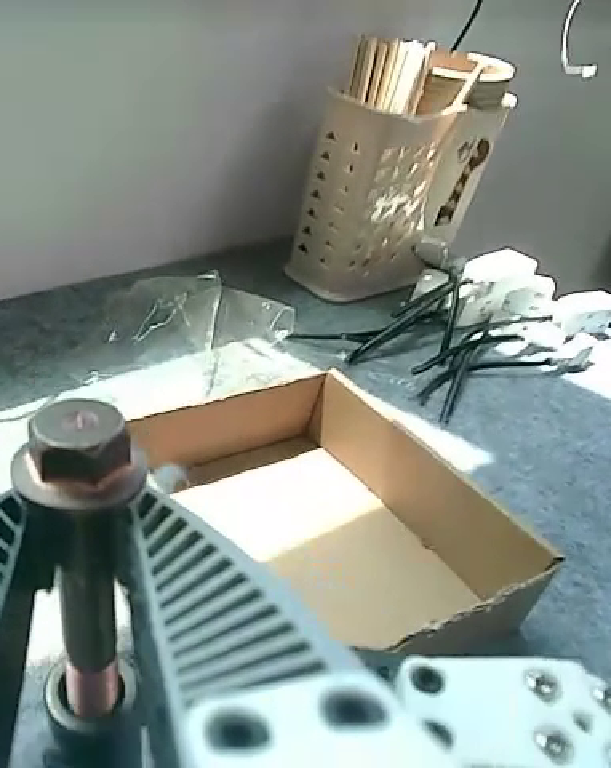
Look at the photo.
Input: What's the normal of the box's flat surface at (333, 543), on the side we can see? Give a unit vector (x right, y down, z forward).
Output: x=0.25, y=-0.80, z=-0.54
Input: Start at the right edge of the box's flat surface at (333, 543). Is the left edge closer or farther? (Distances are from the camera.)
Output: closer
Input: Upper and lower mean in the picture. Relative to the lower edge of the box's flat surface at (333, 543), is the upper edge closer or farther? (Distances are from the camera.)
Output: farther
